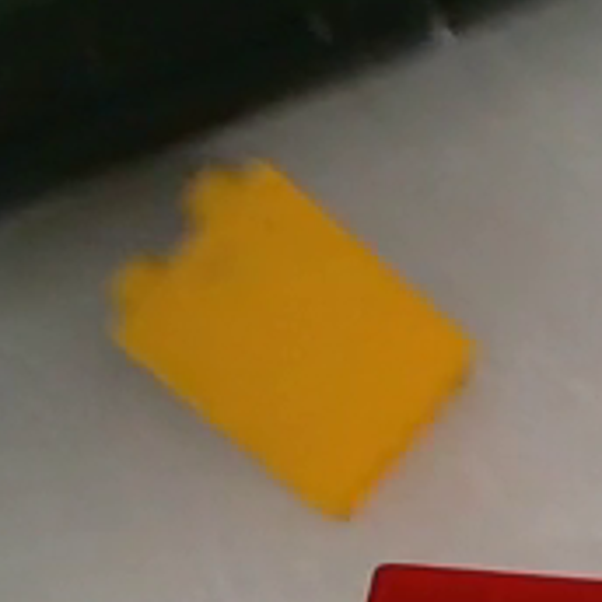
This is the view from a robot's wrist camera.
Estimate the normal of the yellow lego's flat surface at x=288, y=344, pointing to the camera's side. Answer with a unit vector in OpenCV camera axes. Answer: x=-0.10, y=-0.17, z=-0.98
